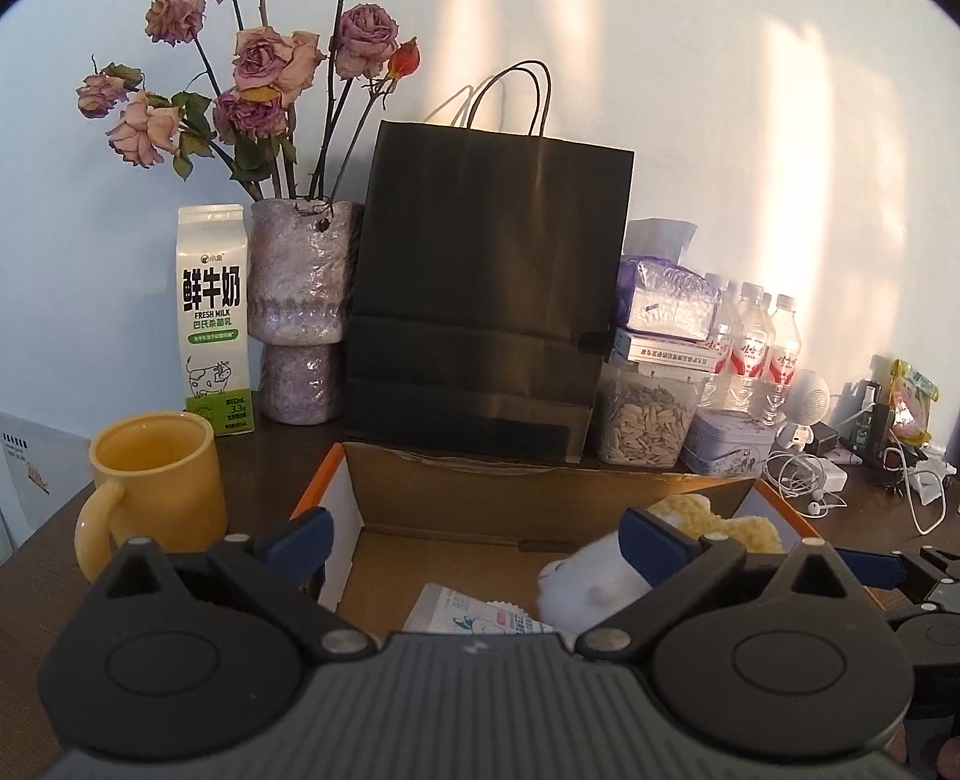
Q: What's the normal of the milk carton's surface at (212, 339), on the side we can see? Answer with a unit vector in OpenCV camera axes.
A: x=0.62, y=0.31, z=-0.72
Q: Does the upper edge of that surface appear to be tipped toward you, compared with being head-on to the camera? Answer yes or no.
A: yes
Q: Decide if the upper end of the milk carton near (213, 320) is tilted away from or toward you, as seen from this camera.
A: toward me
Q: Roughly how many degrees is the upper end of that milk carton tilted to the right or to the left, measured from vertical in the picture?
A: 0 degrees
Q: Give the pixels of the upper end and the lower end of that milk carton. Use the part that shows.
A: (218, 204) and (219, 435)
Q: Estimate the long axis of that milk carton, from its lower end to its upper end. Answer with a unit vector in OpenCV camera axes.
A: x=0.11, y=-0.95, z=-0.28
